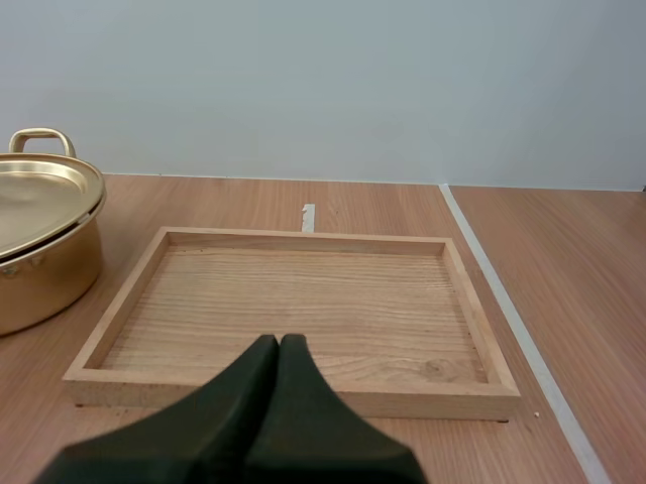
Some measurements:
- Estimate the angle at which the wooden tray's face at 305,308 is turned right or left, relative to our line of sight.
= 0 deg
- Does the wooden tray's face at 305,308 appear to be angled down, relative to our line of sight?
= No
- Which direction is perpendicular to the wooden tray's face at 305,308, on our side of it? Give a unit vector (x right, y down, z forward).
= x=0.03, y=-0.81, z=-0.58
